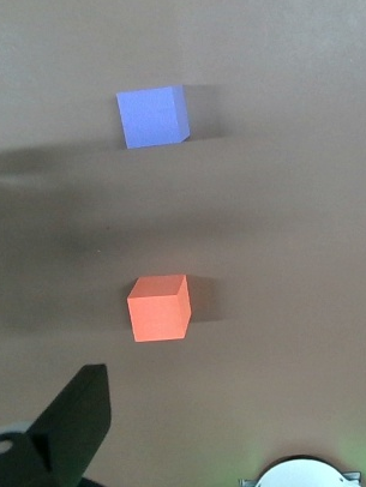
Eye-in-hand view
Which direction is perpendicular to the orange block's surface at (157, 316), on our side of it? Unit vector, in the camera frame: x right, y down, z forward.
x=-0.18, y=0.36, z=-0.92
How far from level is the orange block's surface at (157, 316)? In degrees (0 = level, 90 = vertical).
1°.
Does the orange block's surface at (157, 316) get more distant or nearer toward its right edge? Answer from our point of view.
Nearer.
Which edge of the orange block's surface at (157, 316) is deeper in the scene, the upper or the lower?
The lower edge.
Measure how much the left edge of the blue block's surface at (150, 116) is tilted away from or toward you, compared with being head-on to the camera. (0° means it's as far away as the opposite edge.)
13° away from me.
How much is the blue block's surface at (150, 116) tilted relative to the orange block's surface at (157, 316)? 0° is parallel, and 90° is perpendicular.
2°.
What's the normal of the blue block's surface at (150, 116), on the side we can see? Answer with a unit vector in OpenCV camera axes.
x=-0.16, y=0.32, z=-0.93
